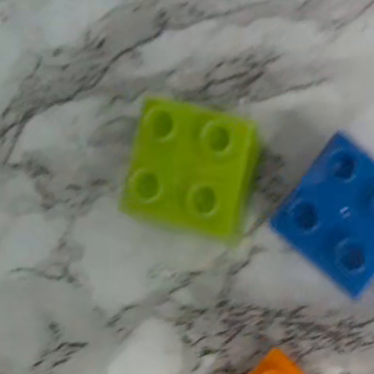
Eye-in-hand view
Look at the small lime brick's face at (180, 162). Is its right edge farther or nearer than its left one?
nearer
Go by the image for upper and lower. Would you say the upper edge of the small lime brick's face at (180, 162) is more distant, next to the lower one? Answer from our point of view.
yep
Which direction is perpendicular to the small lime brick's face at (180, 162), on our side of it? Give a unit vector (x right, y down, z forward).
x=-0.22, y=-0.15, z=-0.97
